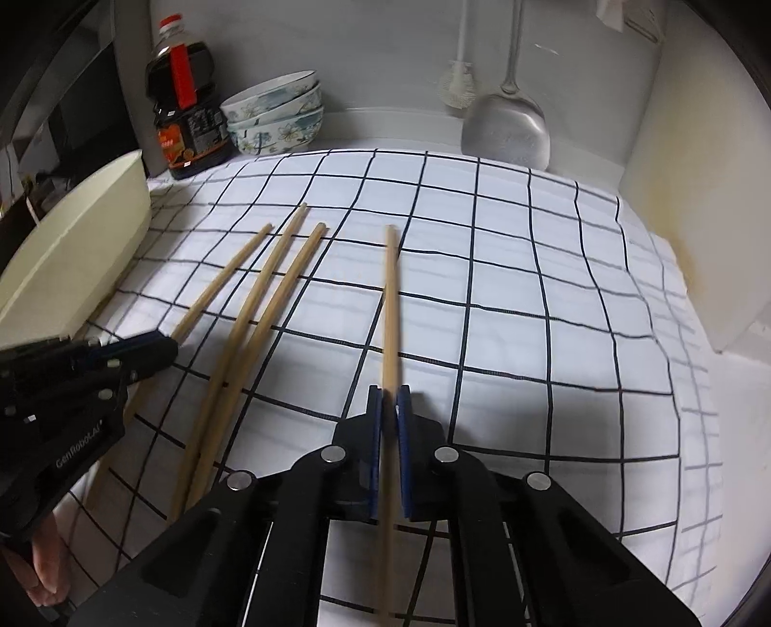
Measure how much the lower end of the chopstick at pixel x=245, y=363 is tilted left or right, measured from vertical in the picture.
Left by 25 degrees

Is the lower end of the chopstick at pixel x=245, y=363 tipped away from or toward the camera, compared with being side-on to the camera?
Toward

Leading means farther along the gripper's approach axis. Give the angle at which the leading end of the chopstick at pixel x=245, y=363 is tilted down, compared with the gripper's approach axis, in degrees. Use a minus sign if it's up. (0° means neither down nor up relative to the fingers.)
-40

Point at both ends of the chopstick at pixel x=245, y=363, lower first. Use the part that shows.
x=189, y=510 and x=324, y=224

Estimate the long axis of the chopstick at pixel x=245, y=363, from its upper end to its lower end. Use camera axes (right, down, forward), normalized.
x=-0.23, y=0.77, z=-0.60

